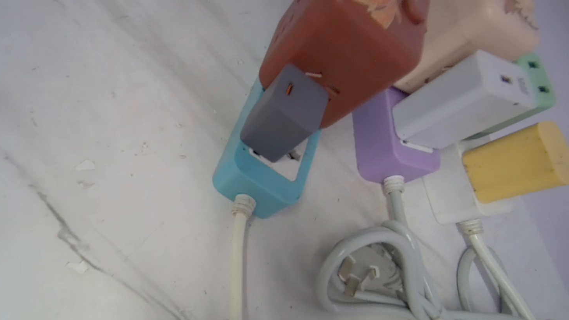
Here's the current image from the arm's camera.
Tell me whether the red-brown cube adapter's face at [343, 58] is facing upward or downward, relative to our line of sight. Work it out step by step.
Normal (right, down, forward): x=-0.20, y=0.69, z=-0.70
Result: Downward.
